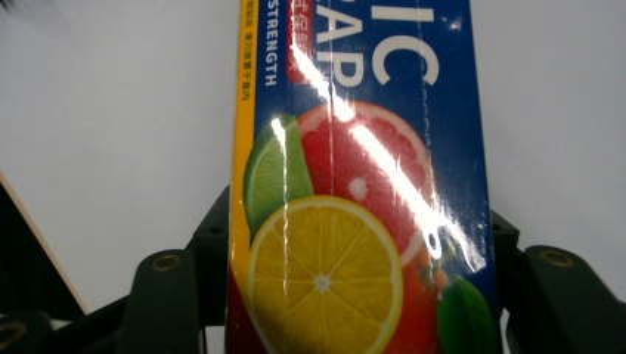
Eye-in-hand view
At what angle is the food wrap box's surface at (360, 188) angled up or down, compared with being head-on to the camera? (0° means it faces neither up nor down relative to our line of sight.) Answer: 10° up
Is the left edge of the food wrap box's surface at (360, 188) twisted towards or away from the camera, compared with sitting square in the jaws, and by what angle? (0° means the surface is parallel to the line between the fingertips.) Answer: 1° away
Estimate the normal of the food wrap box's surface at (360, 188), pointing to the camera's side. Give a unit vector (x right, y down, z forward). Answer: (-0.02, -0.21, -0.98)
